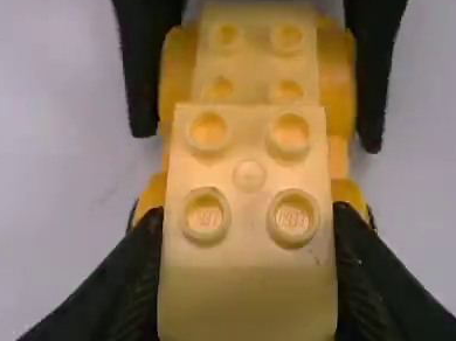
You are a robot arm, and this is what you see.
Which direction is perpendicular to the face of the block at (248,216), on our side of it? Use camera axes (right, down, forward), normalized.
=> (-0.06, -0.28, -0.96)
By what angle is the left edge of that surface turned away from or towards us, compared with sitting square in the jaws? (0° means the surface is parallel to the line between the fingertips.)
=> 1° away from us
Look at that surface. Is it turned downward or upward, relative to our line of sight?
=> upward
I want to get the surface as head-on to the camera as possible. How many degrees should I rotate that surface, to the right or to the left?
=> turn it 1° to the right
